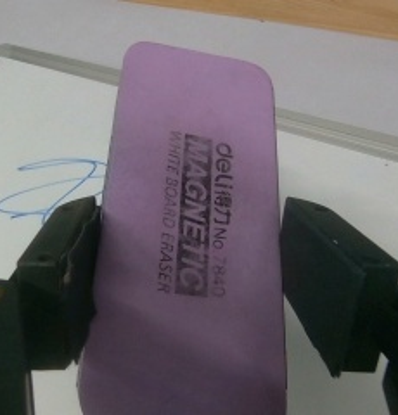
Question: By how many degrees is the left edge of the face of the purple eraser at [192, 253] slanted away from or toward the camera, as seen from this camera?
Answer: 9° toward

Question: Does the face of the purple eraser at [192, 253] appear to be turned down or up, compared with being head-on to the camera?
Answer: up

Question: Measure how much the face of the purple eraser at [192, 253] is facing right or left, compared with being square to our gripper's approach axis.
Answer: 4° right

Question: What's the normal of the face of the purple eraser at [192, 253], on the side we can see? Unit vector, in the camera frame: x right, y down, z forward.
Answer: x=0.17, y=-0.33, z=-0.93

